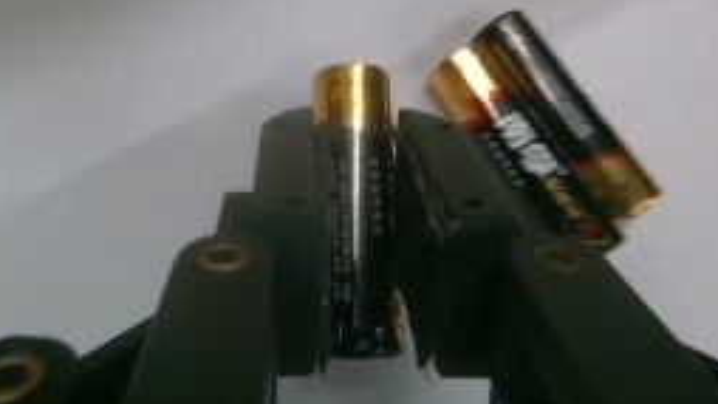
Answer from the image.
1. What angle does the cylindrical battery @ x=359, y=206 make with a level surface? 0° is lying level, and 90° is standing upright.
4 deg
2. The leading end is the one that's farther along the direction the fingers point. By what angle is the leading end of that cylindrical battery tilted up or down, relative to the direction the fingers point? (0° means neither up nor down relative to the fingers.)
up by 53 deg
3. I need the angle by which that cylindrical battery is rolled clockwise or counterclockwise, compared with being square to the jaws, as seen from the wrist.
counterclockwise by 2 deg
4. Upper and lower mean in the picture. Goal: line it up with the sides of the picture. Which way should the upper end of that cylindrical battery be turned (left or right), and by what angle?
turn it right by 3 deg
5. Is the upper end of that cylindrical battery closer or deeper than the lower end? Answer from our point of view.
deeper
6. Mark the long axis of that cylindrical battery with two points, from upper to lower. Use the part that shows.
x=350, y=63 and x=368, y=357
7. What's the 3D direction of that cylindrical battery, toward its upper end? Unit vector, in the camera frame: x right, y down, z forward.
x=-0.05, y=-0.98, z=0.21
